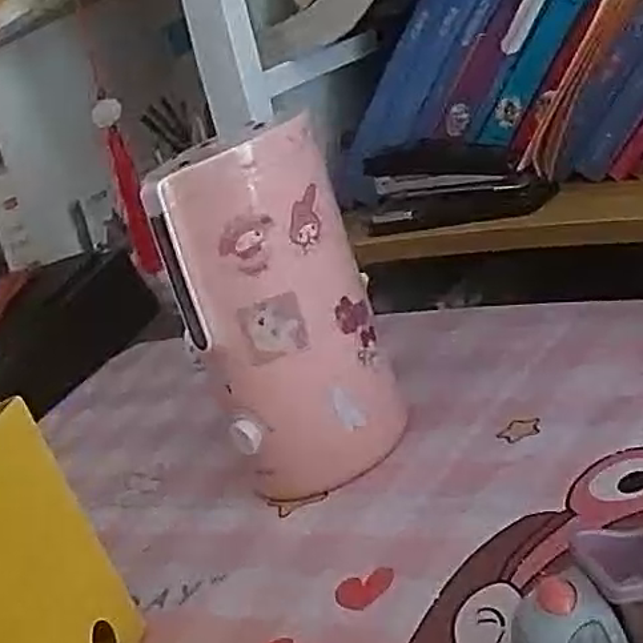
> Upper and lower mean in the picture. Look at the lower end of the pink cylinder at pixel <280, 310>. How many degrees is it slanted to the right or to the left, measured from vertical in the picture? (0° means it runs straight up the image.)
19° right
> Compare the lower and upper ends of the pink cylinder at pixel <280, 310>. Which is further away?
Lower
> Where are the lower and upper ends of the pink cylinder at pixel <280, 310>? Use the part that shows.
<345, 482> and <226, 136>
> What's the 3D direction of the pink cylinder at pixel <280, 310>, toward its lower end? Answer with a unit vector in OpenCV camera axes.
[0.34, 0.89, 0.29]
